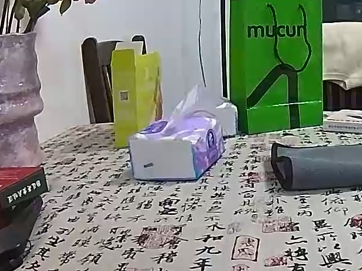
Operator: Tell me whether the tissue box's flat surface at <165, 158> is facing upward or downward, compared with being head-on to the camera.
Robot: down
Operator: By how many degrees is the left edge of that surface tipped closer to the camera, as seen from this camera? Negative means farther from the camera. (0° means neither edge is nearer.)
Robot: -24
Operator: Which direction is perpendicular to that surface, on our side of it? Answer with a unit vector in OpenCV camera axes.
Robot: [-0.36, 0.20, -0.91]
